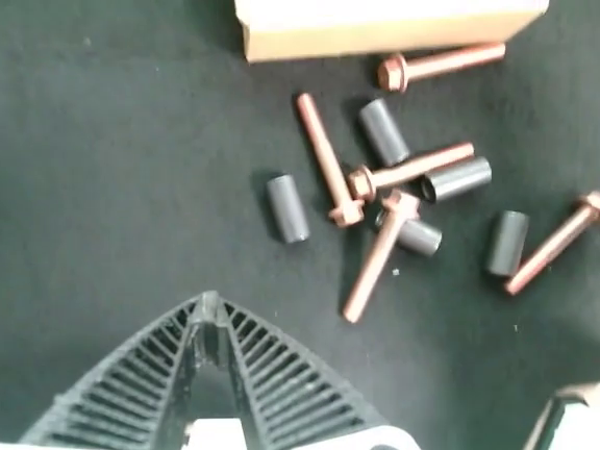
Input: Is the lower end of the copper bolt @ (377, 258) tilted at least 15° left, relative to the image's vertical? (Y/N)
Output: Y
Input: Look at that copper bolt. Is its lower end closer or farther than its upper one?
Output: Farther
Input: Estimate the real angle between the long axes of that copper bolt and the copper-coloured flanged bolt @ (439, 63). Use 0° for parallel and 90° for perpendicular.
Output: 57°
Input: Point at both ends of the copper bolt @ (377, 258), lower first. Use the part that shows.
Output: (347, 320) and (409, 194)
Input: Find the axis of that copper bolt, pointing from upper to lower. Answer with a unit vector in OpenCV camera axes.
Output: (-0.38, 0.90, 0.21)
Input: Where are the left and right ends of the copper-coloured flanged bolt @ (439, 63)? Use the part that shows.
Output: (378, 78) and (505, 48)
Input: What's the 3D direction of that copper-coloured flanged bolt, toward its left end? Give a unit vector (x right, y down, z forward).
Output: (-0.93, 0.26, -0.24)
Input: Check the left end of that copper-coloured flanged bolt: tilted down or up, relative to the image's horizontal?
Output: Down
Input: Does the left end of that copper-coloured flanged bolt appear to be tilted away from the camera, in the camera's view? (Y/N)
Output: N
